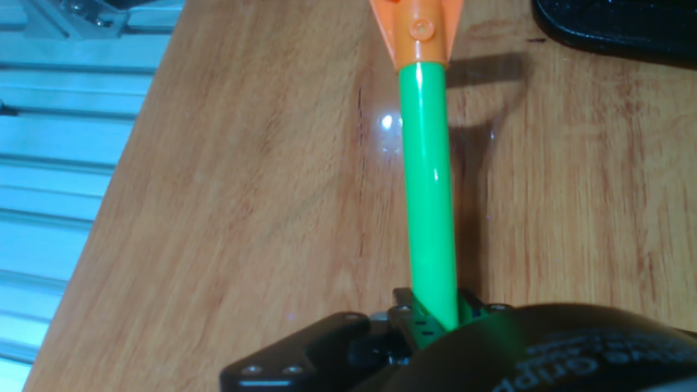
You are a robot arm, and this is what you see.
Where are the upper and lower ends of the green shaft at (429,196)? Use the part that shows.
(422,62) and (437,329)
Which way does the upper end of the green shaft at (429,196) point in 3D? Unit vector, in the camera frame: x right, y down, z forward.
(-0.05, -1.00, 0.04)
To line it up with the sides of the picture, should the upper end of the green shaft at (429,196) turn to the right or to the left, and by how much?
Turn it to the right by 3 degrees.
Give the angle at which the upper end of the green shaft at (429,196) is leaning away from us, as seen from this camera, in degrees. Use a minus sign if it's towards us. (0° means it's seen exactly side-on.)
2
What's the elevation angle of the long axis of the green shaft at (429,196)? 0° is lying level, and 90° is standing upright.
24 degrees.
